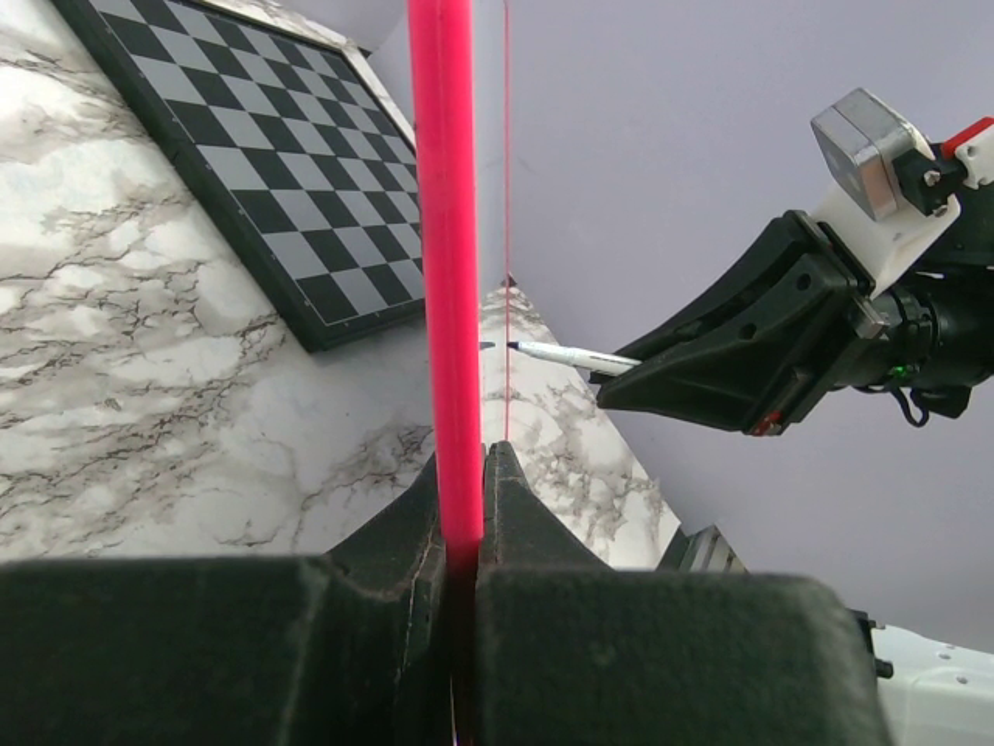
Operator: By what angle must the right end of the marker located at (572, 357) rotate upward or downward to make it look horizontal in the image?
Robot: turn it 11 degrees up
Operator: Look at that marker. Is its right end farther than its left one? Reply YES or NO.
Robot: YES
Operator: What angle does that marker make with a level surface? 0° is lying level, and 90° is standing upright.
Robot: 24 degrees
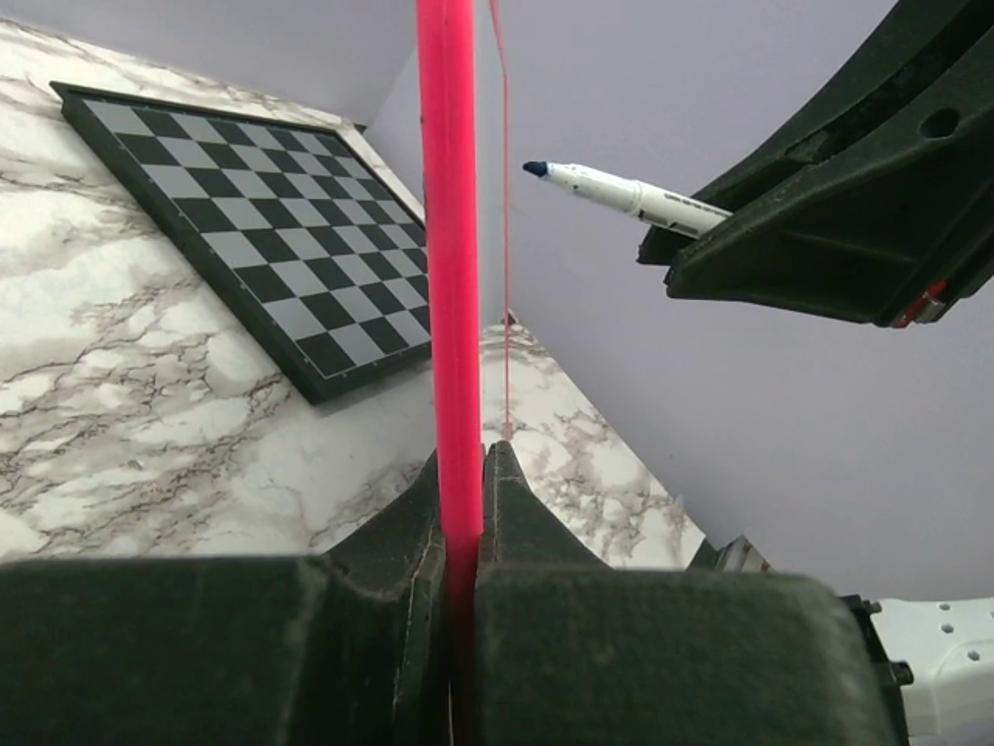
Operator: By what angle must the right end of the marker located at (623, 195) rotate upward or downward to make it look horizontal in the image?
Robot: turn it 18 degrees up
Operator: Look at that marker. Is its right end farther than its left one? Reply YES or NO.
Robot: YES
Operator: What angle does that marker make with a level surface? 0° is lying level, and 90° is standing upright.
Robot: 13 degrees
